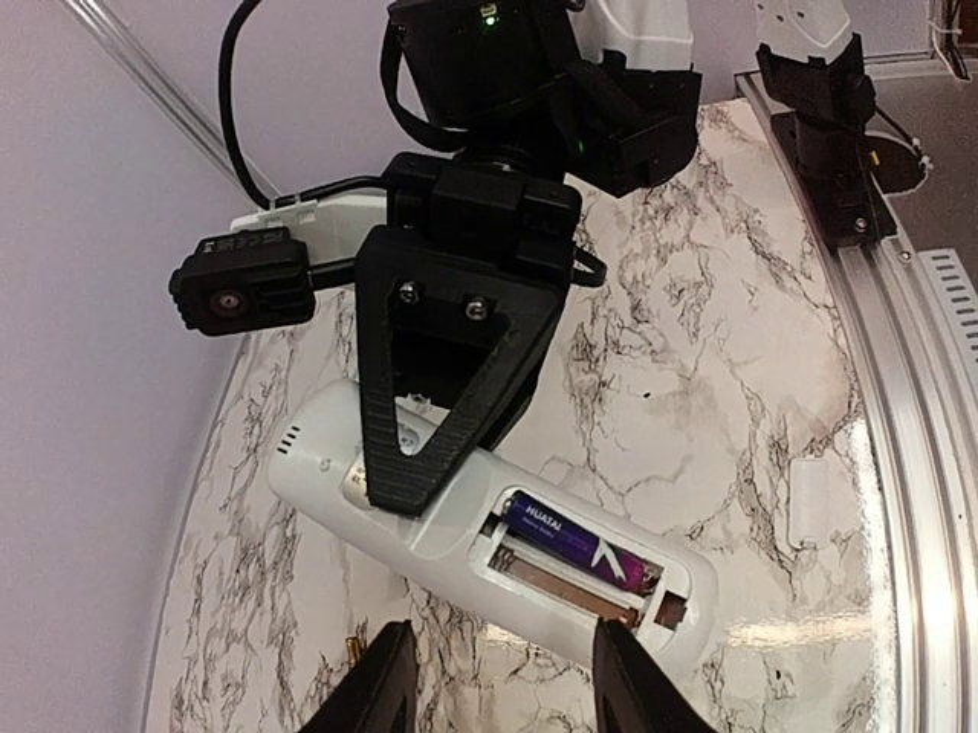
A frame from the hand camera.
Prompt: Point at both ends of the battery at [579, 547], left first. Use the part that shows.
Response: [502, 507] and [656, 585]

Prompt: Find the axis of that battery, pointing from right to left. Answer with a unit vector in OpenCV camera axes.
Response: x=-0.88, y=-0.44, z=0.19

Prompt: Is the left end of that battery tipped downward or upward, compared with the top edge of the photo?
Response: upward

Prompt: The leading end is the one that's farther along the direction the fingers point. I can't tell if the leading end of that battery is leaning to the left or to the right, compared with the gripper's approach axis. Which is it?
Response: to the left

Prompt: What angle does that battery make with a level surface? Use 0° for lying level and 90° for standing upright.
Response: 28°

